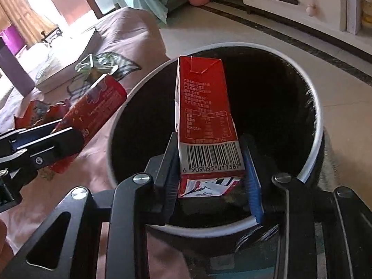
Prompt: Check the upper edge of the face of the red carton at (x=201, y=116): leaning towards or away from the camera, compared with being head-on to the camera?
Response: Away from the camera.

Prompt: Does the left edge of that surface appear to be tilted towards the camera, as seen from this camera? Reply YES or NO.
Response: YES

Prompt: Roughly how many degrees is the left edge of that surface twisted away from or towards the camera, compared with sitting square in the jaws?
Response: Towards the camera by 10°.

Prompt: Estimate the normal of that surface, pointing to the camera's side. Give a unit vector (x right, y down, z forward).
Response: [0.09, -0.42, -0.90]

